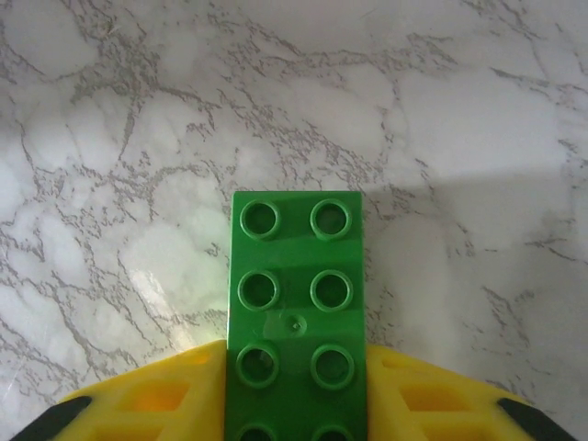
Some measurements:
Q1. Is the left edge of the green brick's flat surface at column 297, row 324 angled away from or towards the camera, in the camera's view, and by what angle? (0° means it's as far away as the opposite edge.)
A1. away by 2 deg

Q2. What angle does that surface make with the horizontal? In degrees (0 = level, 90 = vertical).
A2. 3 deg

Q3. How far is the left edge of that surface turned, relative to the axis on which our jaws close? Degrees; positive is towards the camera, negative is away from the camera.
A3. -2

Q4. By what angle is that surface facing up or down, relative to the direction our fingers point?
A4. up by 34 deg

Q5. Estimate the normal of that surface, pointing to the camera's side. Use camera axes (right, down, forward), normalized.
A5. [-0.04, -0.17, -0.98]

